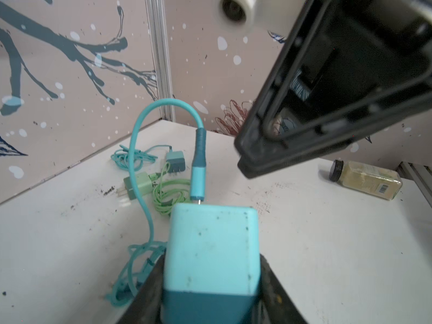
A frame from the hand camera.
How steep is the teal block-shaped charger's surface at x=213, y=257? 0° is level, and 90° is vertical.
36°
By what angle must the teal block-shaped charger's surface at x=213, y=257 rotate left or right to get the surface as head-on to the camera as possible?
turn it 2° left
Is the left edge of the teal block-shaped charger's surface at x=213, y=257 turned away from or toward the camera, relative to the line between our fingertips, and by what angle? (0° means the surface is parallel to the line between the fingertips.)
0°
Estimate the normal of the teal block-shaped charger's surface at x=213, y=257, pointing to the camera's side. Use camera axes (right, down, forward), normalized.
(0.05, -0.35, -0.93)
